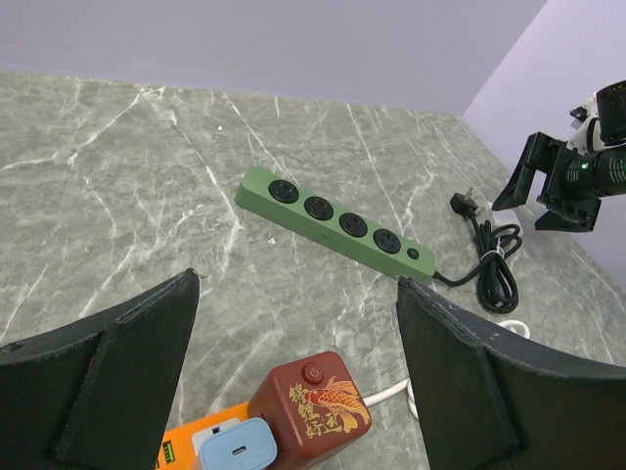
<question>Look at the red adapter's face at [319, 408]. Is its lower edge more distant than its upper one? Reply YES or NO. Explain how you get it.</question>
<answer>Normal (right, down, forward): [0.36, -0.65, -0.66]
Result: NO</answer>
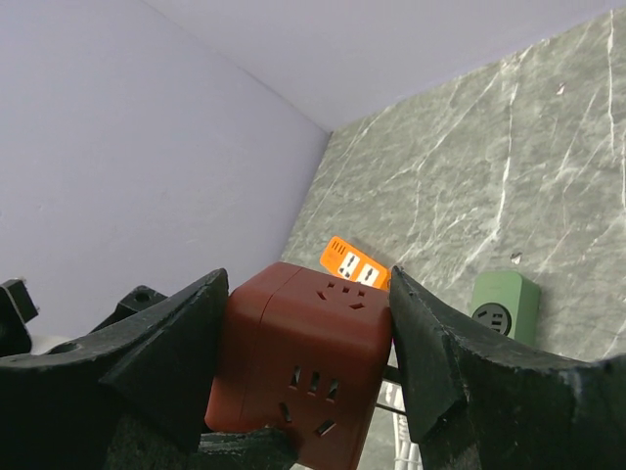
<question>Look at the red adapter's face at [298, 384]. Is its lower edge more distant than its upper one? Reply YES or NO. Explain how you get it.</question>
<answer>Normal (right, down, forward): [-0.24, 0.11, -0.97]
Result: YES</answer>
